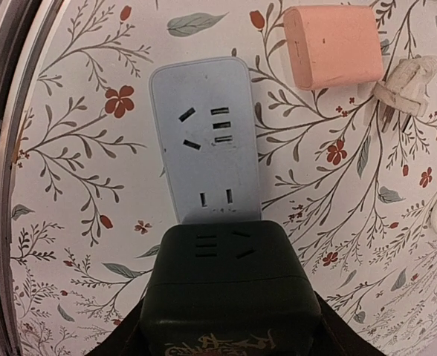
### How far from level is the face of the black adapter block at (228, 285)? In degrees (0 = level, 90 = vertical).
89 degrees

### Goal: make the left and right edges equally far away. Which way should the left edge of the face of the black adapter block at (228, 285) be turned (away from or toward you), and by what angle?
turn it 4 degrees toward me

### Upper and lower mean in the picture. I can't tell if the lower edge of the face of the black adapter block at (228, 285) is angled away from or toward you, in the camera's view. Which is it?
toward me

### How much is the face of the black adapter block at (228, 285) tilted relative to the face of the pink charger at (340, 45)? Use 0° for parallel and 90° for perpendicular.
88 degrees

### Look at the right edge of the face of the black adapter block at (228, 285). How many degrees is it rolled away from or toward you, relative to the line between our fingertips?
2 degrees toward me

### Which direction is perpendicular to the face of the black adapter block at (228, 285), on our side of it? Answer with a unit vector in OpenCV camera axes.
x=-0.07, y=-0.93, z=-0.37

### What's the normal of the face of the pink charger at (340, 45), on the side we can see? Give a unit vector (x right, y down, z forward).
x=0.05, y=0.39, z=-0.92

